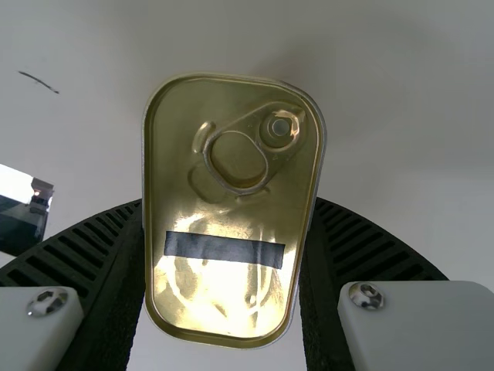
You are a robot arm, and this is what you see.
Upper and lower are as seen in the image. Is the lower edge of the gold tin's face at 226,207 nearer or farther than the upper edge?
Farther.
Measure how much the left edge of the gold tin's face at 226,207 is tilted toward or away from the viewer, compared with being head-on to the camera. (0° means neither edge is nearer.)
Away by 7°.
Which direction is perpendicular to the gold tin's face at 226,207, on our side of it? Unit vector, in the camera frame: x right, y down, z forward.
[-0.04, 0.19, -0.98]
